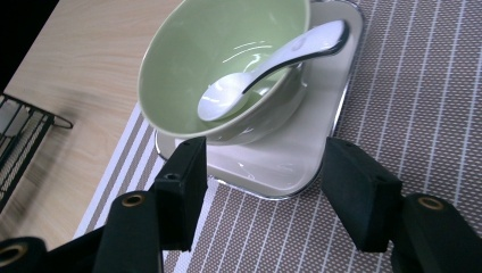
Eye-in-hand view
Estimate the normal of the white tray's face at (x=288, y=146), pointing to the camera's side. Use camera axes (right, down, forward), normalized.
x=-0.47, y=-0.35, z=-0.81

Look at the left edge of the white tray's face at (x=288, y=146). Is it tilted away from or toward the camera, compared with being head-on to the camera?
Away.

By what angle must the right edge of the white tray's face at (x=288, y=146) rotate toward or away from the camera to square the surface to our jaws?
Turn it away from the camera by 28°.

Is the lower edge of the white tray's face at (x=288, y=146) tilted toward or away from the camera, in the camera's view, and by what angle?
Toward by 19°.

